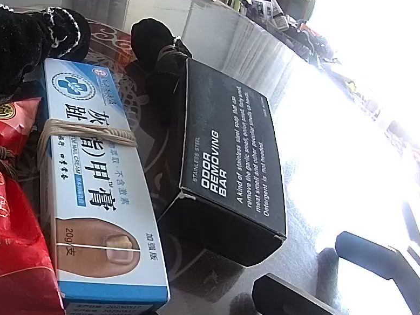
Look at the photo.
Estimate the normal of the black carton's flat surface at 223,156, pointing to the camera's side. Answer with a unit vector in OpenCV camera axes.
(0.49, -0.60, -0.63)
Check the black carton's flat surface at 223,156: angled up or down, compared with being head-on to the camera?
Up.
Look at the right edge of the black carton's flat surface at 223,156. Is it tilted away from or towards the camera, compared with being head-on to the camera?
Away from the camera.
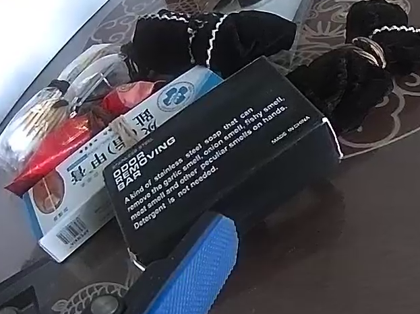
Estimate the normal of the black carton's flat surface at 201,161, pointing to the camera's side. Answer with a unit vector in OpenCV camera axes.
(-0.44, -0.54, -0.72)
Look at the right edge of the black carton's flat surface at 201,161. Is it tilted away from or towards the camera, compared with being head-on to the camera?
Towards the camera.
